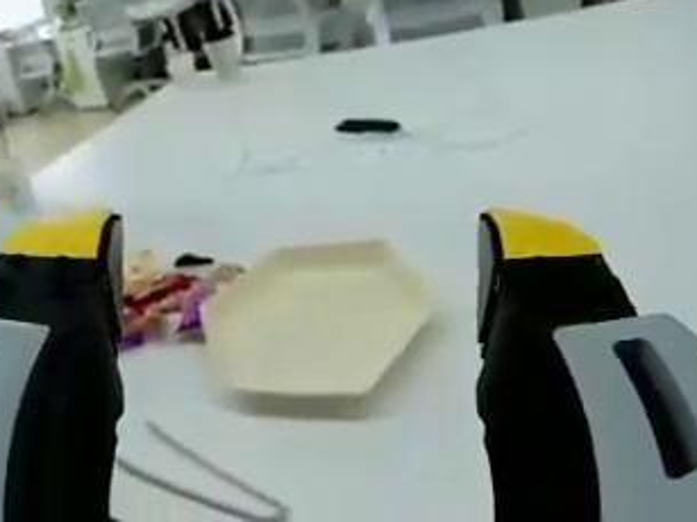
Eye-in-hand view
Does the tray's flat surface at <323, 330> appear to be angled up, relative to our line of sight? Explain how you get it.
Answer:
Normal (right, down, forward): (-0.21, -0.74, -0.64)
Result: yes
